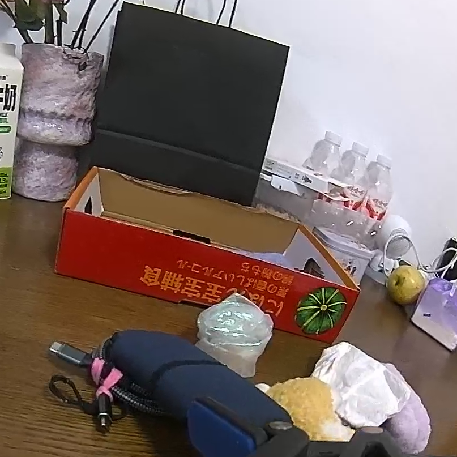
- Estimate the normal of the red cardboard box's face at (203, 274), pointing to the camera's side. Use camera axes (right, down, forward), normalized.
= x=0.14, y=0.36, z=-0.92
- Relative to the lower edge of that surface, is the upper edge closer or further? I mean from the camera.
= Closer
